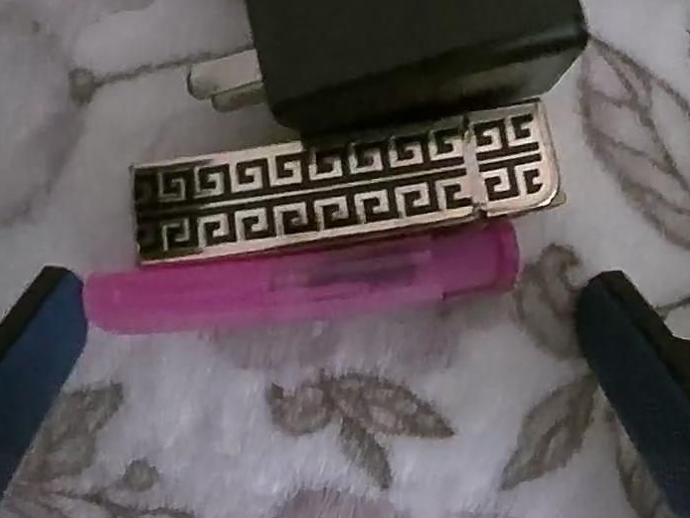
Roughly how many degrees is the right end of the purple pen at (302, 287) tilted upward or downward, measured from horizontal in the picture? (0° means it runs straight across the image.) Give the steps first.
Ends: right (518, 252); left (84, 306)
Result: Up by 7°
